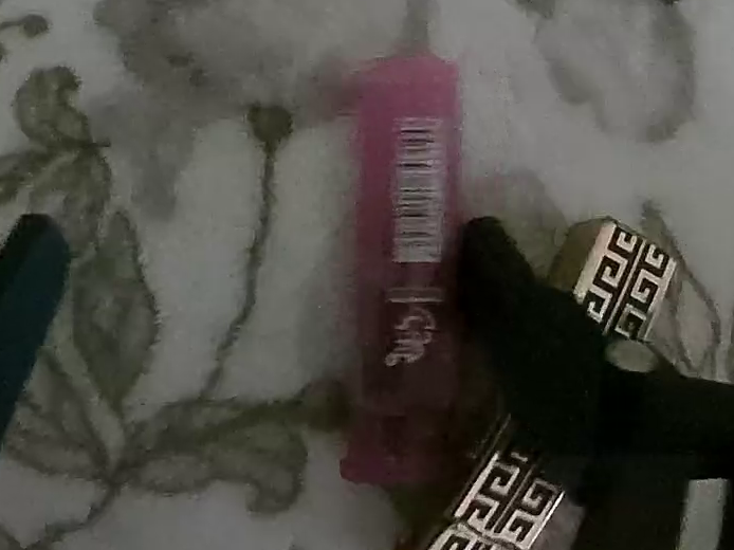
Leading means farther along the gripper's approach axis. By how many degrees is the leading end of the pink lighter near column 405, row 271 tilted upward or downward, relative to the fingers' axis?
upward by 55 degrees
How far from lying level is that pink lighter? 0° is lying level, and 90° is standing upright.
2 degrees
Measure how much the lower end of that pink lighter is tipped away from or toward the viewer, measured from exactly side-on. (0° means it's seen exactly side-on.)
0 degrees
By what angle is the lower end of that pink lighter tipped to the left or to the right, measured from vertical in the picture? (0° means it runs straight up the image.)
0 degrees
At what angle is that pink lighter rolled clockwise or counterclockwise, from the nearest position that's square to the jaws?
clockwise by 2 degrees
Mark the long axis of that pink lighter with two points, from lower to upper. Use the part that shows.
column 398, row 486 and column 401, row 55
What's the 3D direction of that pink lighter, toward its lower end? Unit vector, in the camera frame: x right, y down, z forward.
(0.00, 1.00, 0.00)
